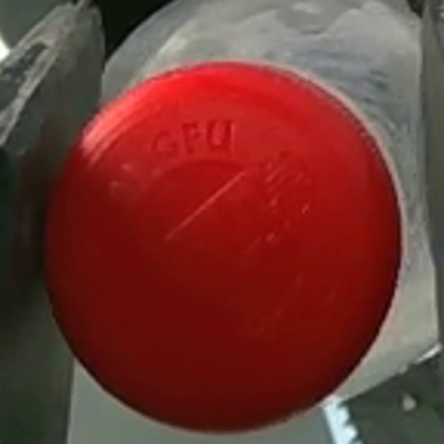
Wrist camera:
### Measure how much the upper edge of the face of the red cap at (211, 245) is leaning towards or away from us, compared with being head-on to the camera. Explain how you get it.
Normal (right, down, forward): [-0.10, 0.02, -0.99]
Result: 2 deg towards us.

